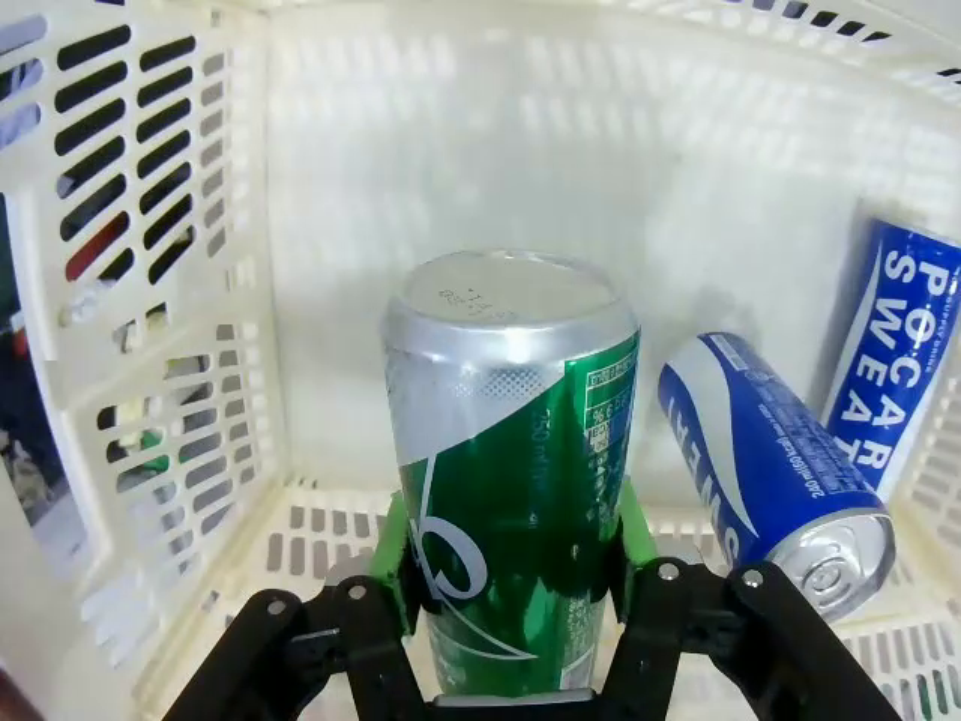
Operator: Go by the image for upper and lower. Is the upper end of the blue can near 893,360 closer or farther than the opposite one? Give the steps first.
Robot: Ends: upper 920,229; lower 852,488
Axis, lower to upper (right, down, forward): (0.07, -0.94, -0.33)
Result: Closer
